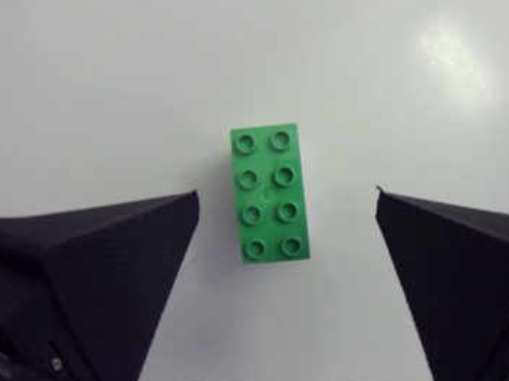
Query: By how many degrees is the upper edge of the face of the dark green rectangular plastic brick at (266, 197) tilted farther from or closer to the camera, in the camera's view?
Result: Closer to the camera by 6 deg
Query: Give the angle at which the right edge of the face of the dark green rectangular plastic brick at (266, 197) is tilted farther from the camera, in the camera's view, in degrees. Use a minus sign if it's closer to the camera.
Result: -4
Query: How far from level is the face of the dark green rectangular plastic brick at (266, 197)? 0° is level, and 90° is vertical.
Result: 3 deg
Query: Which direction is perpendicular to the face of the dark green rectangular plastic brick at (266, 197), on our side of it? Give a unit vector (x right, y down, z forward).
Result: x=-0.11, y=0.08, z=-0.99
